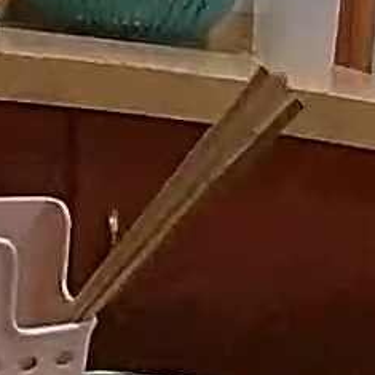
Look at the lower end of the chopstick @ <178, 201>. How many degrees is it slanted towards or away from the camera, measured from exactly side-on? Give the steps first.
Ends: lower <69, 321>; upper <284, 79>
Axis, upper to lower (right, down, forward): [-0.66, 0.72, 0.22]
Result: Away by 14°.
